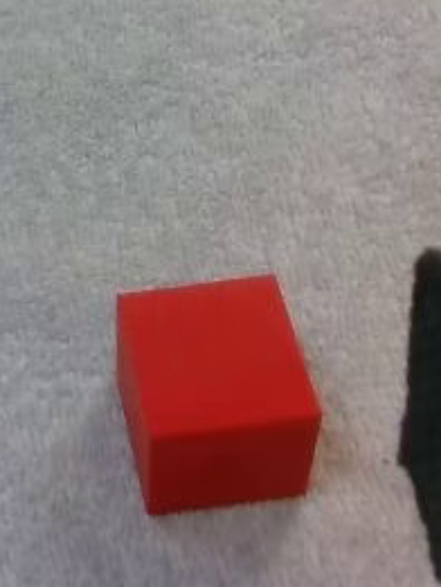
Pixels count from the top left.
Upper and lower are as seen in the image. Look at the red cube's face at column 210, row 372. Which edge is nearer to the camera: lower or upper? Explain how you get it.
Normal (right, down, forward): (0.05, -0.55, -0.84)
Result: The lower edge
